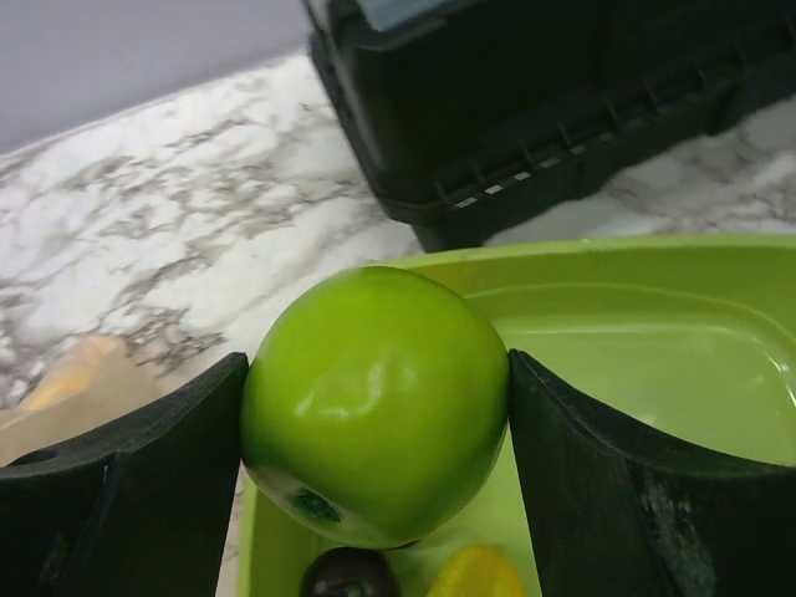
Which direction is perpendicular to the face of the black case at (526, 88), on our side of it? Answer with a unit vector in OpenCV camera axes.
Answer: (0.31, 0.76, -0.57)
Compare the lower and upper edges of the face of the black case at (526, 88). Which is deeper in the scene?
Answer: the lower edge
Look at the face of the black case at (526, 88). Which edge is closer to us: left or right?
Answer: the left edge
